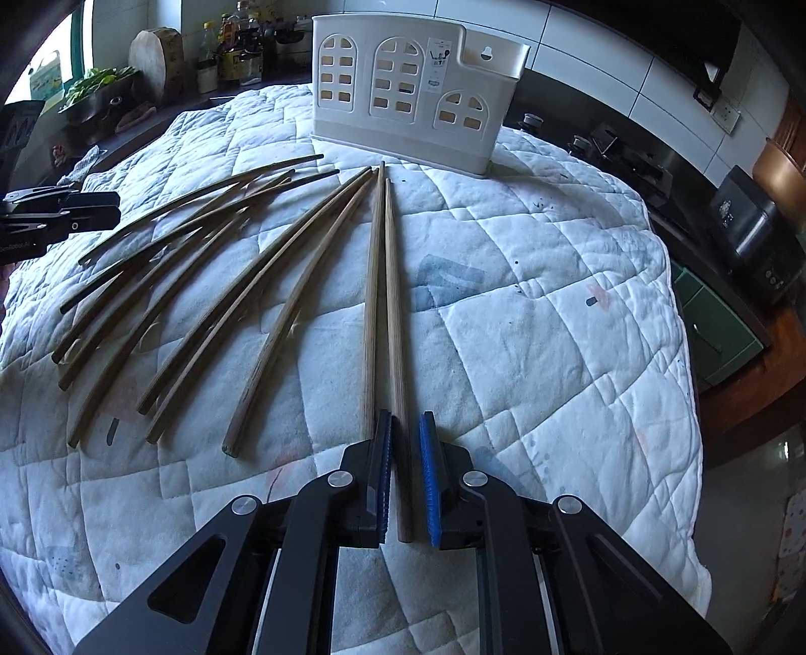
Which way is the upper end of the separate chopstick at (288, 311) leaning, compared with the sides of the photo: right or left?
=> right
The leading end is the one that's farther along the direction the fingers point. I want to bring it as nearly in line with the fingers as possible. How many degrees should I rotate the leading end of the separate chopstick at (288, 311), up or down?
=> turn it 43 degrees down
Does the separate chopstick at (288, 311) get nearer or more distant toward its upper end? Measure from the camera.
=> more distant
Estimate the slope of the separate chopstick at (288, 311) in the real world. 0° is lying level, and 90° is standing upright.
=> 0 degrees
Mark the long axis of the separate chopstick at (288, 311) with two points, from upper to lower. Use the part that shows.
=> (368, 178) and (226, 453)
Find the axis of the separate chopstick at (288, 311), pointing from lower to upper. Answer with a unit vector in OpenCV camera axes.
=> [0.21, -0.79, 0.57]
